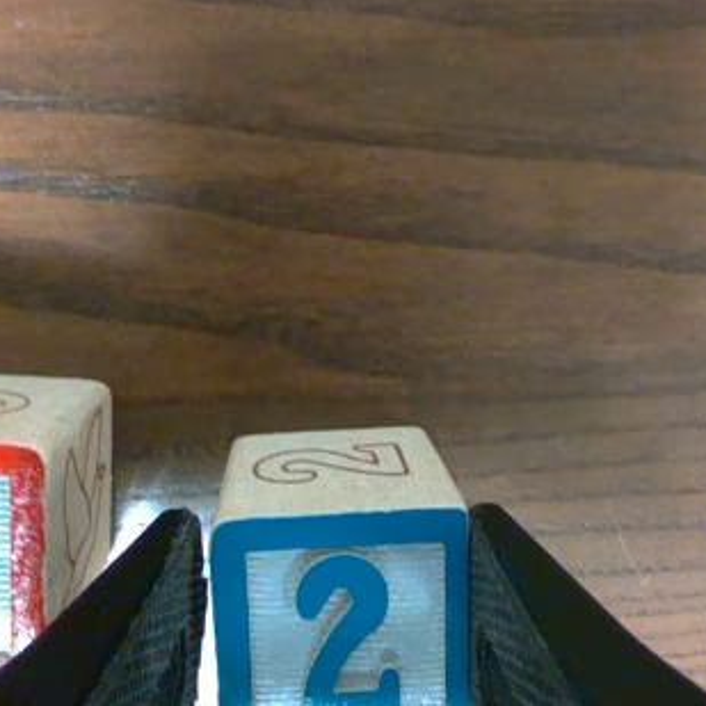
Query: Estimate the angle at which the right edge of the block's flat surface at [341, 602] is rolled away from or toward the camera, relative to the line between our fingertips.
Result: away from the camera by 3°
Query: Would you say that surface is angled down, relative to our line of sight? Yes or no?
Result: yes
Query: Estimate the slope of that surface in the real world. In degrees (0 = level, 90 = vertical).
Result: 4°
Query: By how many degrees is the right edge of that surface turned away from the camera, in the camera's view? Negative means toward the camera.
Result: 4
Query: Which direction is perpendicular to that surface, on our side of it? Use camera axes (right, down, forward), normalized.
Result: (0.09, 0.12, -0.99)
